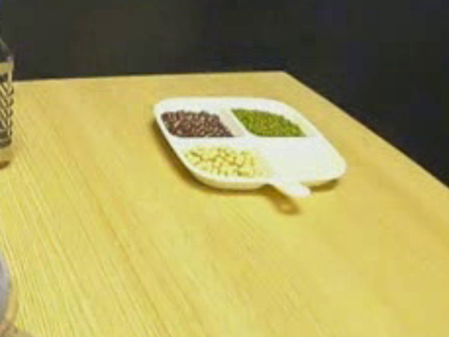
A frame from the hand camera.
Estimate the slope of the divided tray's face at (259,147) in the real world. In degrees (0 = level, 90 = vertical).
8 degrees.
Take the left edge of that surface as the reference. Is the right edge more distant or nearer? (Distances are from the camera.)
More distant.
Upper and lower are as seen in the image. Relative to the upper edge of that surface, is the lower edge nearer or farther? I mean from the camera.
Nearer.
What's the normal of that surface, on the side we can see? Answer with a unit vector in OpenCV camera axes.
x=0.19, y=-0.83, z=-0.53
